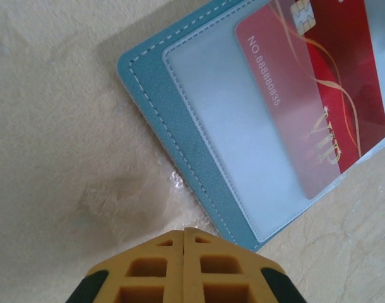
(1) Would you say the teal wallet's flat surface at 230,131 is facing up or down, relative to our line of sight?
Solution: Down
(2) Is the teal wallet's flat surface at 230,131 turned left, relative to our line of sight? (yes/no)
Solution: No
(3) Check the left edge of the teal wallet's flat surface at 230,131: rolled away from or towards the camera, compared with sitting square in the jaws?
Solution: Towards
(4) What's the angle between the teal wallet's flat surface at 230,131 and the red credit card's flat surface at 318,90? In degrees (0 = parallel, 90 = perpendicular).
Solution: 1°
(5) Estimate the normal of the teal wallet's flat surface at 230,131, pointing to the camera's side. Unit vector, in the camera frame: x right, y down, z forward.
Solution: [0.34, 0.30, -0.89]
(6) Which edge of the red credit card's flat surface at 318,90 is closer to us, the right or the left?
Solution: Left
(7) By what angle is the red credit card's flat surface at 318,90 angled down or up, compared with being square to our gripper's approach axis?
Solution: 8° up
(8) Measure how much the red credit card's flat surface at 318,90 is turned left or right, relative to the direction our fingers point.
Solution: 19° right
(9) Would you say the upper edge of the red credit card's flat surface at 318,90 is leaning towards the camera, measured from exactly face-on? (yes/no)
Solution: Yes
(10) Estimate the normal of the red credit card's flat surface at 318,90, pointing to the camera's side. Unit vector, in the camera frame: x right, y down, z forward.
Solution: [0.36, 0.31, -0.88]
